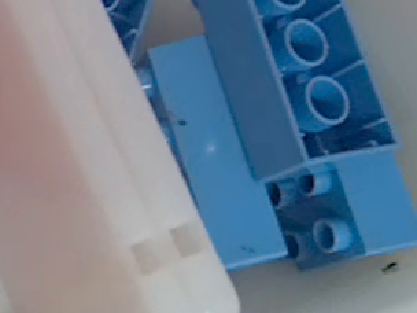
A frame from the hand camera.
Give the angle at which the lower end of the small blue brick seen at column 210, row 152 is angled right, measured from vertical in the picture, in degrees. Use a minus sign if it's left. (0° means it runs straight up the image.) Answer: 23
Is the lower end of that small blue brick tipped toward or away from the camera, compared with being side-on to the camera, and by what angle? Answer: 7 deg toward.
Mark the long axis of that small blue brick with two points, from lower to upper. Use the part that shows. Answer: column 258, row 266 and column 164, row 43
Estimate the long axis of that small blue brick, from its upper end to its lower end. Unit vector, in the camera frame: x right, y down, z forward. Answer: x=0.37, y=0.92, z=-0.11
